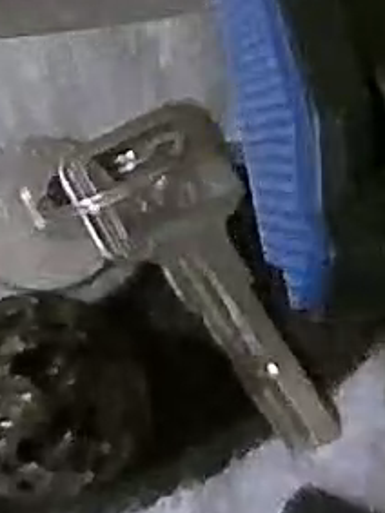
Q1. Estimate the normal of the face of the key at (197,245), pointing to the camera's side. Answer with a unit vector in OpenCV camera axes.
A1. x=0.10, y=-0.12, z=-0.99

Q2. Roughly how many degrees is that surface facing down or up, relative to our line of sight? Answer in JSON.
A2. {"direction": "up", "degrees": 7}

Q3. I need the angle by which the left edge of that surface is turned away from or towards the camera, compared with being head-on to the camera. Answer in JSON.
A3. {"direction": "towards", "degrees": 6}

